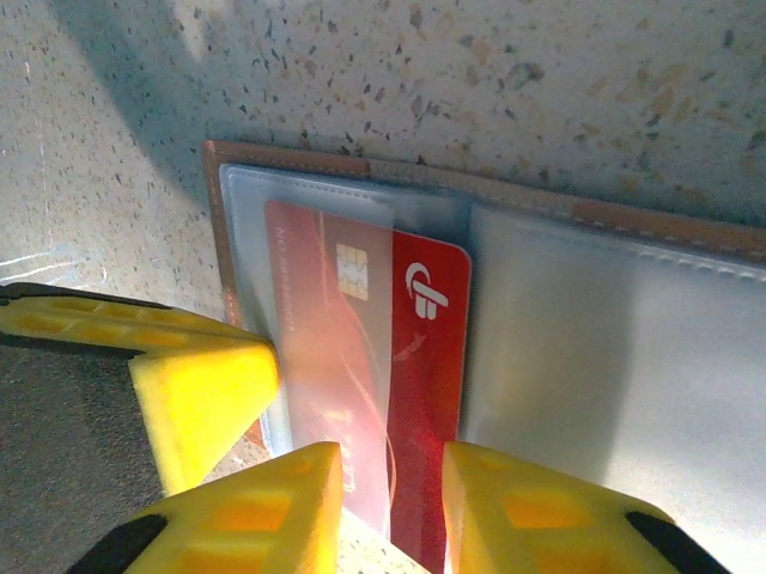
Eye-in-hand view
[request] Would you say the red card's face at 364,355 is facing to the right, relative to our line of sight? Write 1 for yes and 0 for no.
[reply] 0
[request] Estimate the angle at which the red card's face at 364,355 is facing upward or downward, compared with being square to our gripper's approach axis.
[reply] 4° upward.
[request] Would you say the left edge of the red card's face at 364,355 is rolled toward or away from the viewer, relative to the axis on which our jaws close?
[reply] Away from the viewer.
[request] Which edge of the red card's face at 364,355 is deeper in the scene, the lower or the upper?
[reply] The lower edge.
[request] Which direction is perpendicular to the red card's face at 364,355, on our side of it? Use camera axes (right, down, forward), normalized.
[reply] (-0.64, 0.29, -0.71)
